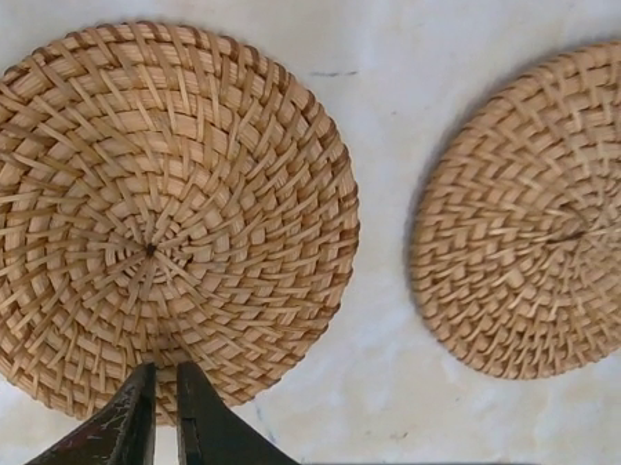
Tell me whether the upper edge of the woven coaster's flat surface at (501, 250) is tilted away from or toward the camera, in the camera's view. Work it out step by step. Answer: Normal (right, down, forward): (0.32, 0.24, -0.92)
Result: Toward the camera
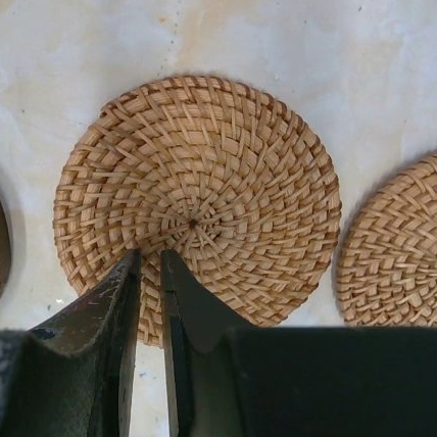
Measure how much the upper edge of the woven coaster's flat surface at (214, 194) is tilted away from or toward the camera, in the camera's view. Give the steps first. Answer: Normal (right, down, forward): (0.16, 0.25, -0.95)
Result: 11° toward the camera
